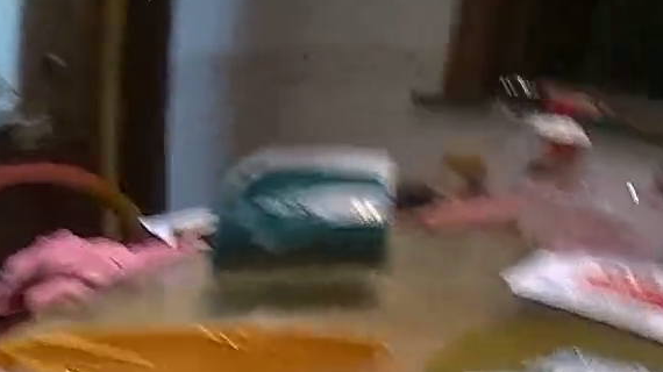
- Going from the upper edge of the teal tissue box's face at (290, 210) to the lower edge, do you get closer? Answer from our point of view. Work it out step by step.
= Normal (right, down, forward): (0.13, -0.25, -0.96)
Result: Yes.
